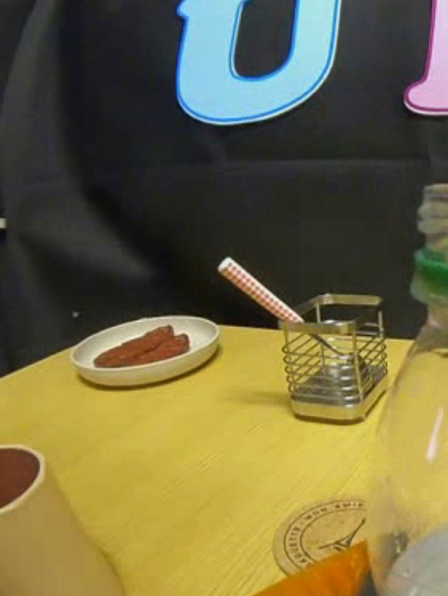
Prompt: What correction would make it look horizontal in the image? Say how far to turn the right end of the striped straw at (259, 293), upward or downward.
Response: turn it upward by 38°

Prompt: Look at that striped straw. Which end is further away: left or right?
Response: the right end

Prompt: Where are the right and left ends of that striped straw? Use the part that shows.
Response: (298, 323) and (220, 262)

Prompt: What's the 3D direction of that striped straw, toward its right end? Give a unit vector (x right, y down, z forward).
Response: [0.75, 0.62, 0.24]

